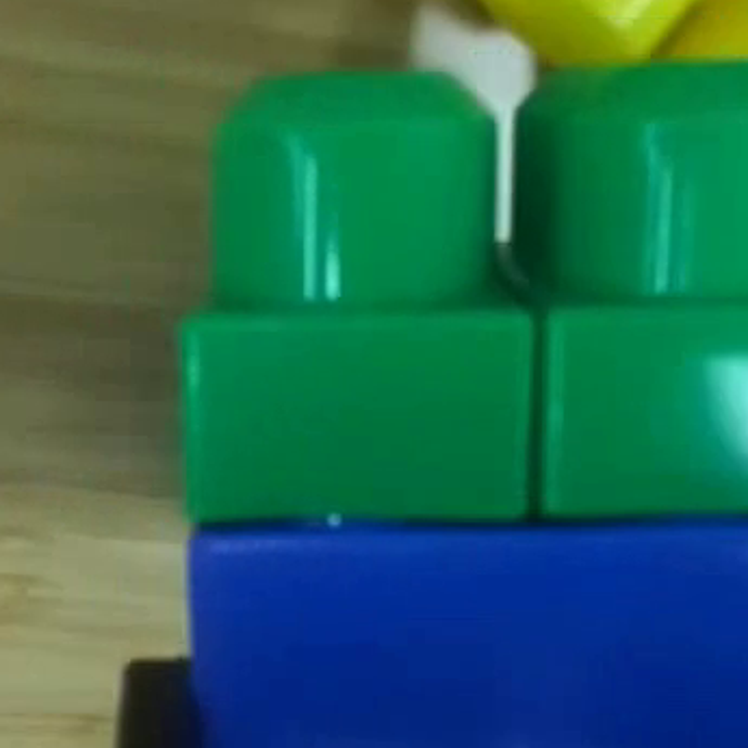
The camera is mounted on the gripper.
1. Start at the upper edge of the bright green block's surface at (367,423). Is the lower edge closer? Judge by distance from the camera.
no
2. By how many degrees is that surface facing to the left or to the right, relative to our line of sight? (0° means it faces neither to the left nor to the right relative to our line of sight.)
1 degree right
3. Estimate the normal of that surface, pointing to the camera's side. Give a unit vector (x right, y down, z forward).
[0.03, 0.16, -0.99]
